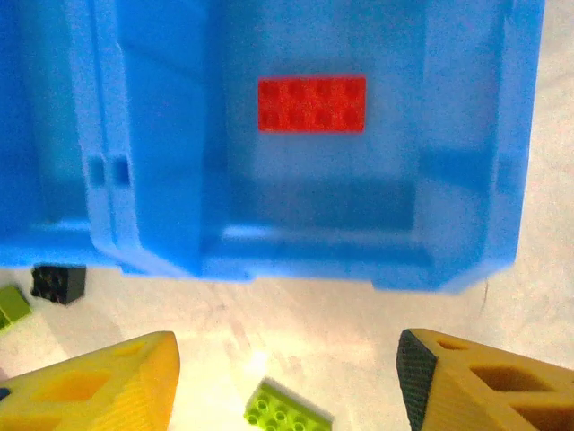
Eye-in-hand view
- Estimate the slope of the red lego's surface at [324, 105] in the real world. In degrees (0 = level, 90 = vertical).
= 5 degrees.
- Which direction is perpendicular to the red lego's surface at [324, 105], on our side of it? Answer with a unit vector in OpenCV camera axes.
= [-0.09, 0.15, -0.99]
